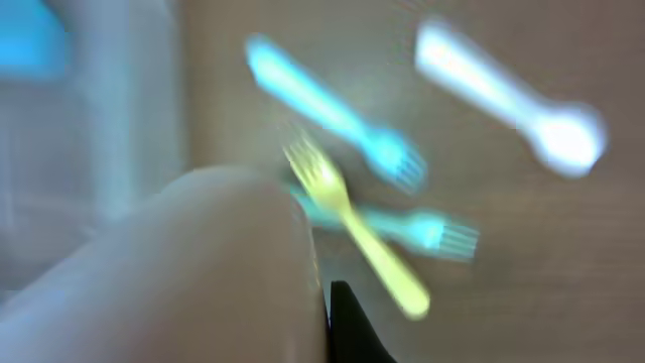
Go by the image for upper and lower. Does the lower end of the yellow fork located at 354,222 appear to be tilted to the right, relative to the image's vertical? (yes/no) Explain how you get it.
Ends: lower 425,314; upper 289,139
Result: yes
